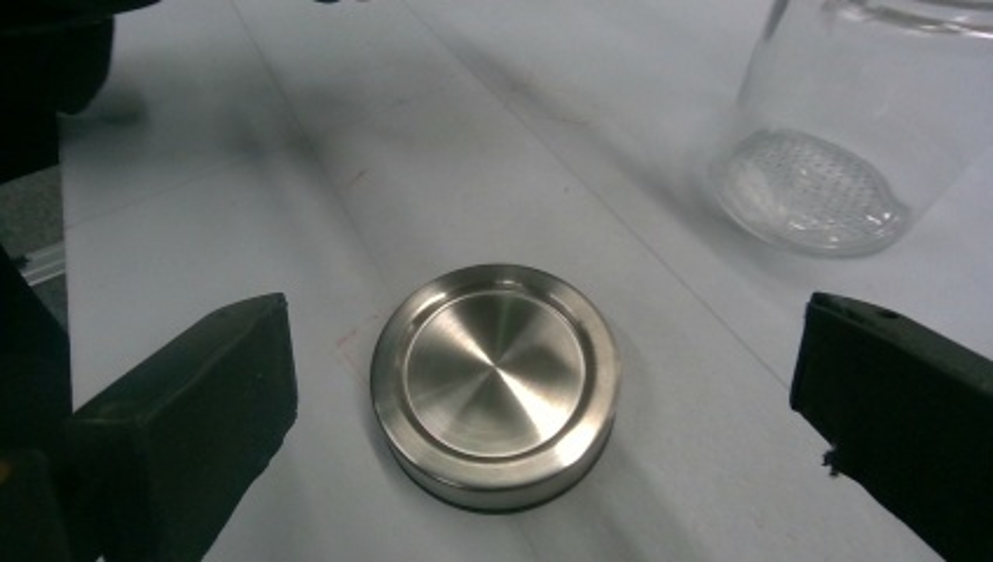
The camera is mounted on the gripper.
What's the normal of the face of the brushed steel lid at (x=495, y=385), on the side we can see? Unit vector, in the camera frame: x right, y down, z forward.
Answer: (-0.05, -0.58, -0.82)
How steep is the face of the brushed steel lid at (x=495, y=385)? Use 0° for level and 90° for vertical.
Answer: 1 degree.
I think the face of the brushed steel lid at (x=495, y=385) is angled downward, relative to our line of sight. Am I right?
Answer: Nope.
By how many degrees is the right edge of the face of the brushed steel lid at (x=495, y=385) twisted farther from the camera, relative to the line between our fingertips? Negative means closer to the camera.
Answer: -3
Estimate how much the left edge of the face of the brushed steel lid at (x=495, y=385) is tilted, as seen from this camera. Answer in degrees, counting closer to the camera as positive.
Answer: -3
